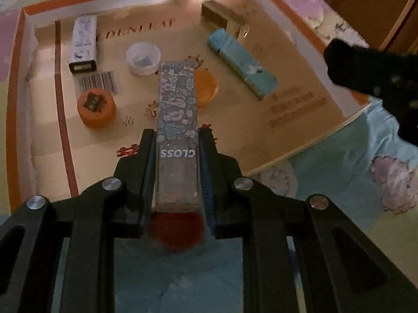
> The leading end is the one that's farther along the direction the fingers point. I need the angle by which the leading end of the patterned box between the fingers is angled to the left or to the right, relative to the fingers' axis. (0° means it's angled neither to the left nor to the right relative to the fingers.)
Right by 1 degree
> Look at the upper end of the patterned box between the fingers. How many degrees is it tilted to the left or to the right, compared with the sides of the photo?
Right by 1 degree
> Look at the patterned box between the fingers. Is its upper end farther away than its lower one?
Yes
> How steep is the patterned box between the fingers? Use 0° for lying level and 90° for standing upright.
3 degrees
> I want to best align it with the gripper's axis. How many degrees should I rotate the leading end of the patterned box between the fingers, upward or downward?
Turn it down by 36 degrees
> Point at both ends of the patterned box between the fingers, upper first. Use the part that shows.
(177, 58) and (176, 216)
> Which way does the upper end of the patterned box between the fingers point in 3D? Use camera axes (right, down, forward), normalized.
[-0.05, -0.95, 0.32]
